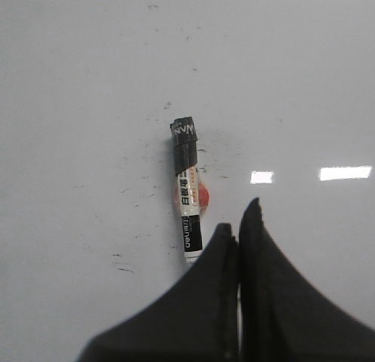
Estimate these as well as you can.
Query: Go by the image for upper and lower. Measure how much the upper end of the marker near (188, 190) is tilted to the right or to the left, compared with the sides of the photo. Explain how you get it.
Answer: Ends: upper (182, 117); lower (194, 265)
Result: Left by 5°.
